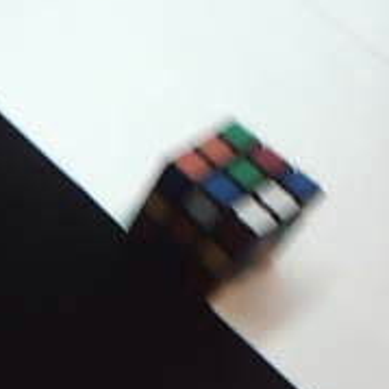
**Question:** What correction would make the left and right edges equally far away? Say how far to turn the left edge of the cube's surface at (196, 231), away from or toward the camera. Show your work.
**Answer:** Normal (right, down, forward): (-0.52, 0.40, -0.76)
Result: turn it 35 degrees toward the camera

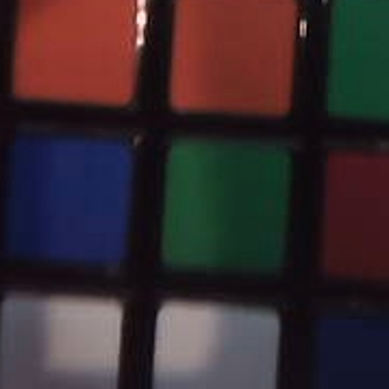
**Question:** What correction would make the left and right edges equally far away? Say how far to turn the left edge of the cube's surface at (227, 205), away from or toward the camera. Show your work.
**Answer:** Normal (right, down, forward): (-0.24, 0.25, -0.94)
Result: turn it 13 degrees toward the camera

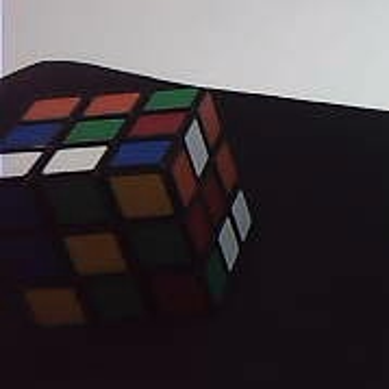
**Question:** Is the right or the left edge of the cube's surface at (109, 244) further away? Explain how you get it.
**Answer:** Normal (right, down, forward): (-0.21, 0.53, -0.82)
Result: the left edge

